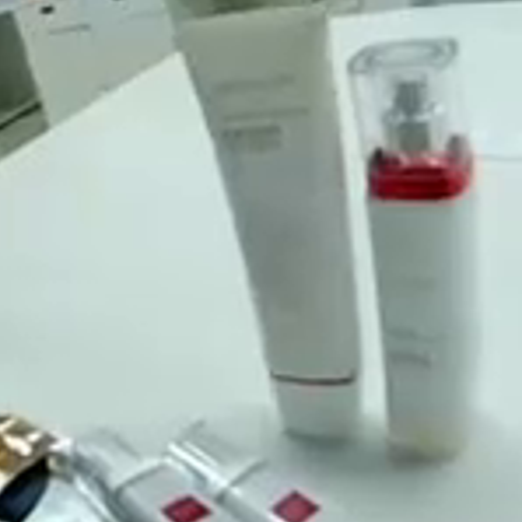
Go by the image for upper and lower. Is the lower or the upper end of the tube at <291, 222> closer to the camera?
Upper.
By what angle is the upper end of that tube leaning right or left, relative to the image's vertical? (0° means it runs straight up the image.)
Left by 10 degrees.
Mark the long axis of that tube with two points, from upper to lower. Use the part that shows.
<247, 7> and <320, 440>
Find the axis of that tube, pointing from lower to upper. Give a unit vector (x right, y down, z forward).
x=-0.16, y=-0.90, z=-0.41
